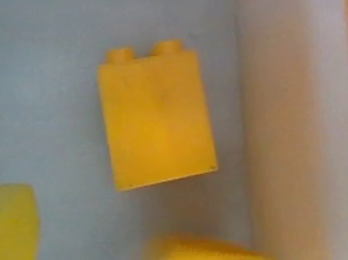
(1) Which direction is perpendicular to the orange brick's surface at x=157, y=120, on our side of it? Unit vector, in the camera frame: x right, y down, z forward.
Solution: (0.07, 0.05, -1.00)
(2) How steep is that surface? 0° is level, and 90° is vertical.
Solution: 2°
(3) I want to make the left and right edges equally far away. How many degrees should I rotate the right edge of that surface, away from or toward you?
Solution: turn it 2° toward me
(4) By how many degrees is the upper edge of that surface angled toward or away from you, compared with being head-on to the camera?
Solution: 2° toward
